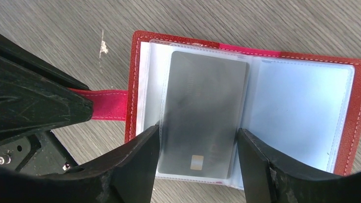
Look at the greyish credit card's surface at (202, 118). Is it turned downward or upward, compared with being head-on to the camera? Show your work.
Normal (right, down, forward): x=-0.07, y=0.14, z=-0.99
Result: Down
